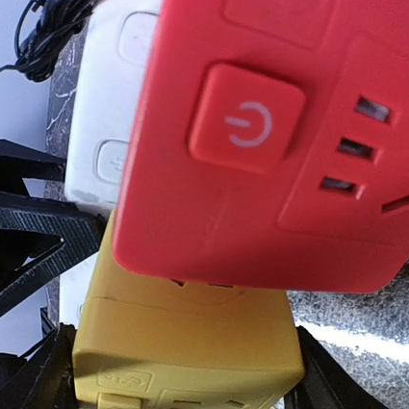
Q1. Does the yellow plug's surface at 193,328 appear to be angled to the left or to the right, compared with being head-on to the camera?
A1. right

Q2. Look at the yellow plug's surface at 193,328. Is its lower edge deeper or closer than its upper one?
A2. closer

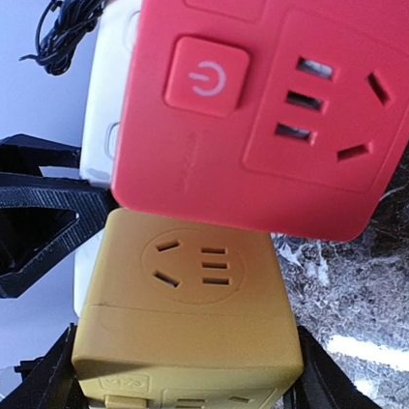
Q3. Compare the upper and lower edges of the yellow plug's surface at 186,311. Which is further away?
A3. upper

